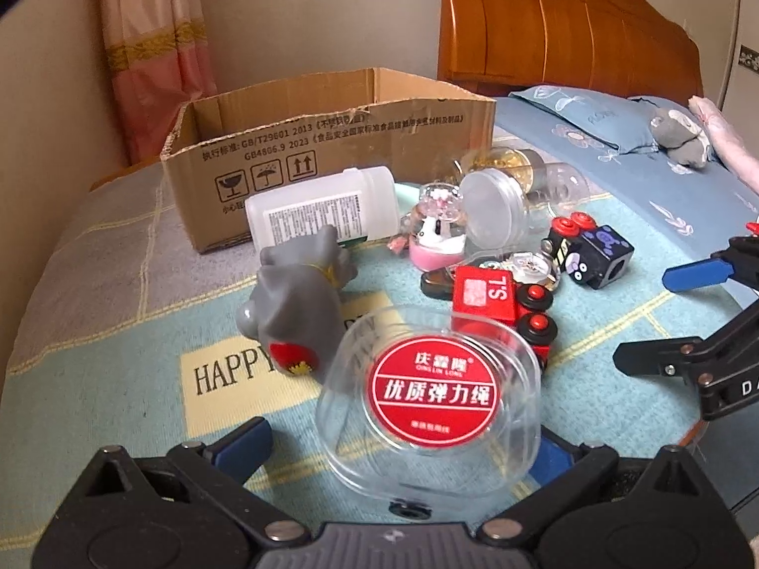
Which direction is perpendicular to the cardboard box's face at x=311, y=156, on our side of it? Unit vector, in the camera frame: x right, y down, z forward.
(0.43, 0.58, -0.69)
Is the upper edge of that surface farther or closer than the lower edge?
Closer
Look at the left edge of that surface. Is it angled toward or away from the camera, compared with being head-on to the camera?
Toward
